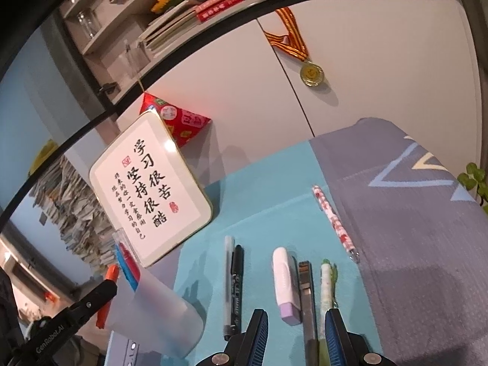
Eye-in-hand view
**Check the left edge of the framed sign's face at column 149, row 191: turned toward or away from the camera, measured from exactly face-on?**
Away

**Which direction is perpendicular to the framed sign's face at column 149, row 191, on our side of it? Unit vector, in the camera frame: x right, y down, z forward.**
x=-0.09, y=0.02, z=-1.00

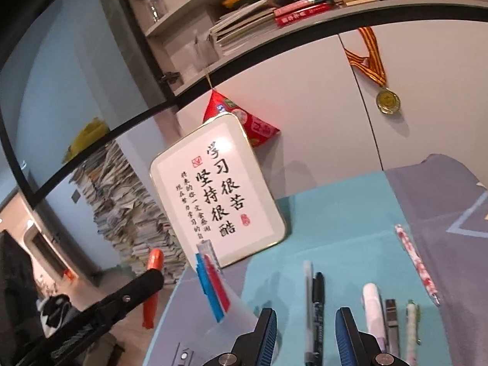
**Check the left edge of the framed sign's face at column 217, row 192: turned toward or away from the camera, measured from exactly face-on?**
Away

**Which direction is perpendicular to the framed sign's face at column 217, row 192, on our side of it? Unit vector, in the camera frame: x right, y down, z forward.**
x=-0.25, y=-0.03, z=-0.97

